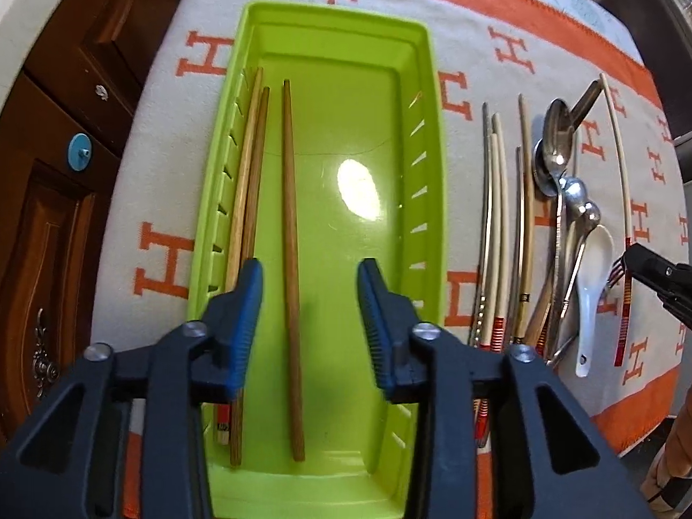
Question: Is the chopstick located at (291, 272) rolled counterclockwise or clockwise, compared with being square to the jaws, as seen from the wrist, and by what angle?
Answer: 2 deg counterclockwise.

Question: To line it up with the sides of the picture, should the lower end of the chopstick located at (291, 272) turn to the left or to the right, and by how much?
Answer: Turn it 2 deg to the left.

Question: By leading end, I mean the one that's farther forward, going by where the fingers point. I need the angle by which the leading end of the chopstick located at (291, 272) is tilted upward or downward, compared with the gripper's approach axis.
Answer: 59 deg upward.

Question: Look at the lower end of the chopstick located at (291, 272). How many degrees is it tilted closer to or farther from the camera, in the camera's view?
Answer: 0 deg.

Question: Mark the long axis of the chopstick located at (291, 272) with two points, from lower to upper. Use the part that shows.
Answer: (299, 461) and (287, 80)

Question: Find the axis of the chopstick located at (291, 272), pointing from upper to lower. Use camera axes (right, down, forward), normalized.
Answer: [0.05, 1.00, -0.04]

